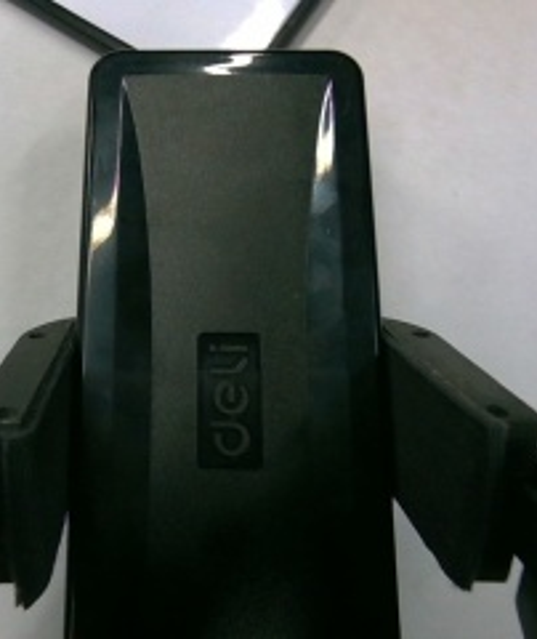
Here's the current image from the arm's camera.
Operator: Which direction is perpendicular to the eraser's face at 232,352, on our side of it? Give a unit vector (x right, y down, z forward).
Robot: [0.12, -0.20, -0.97]
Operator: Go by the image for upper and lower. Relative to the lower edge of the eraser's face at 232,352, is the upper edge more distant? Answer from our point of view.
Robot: Yes.
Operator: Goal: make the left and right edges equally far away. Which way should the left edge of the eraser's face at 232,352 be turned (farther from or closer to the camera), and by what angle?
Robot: Turn it farther from the camera by 4 degrees.
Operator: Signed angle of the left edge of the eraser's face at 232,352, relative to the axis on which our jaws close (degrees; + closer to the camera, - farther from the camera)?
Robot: -2
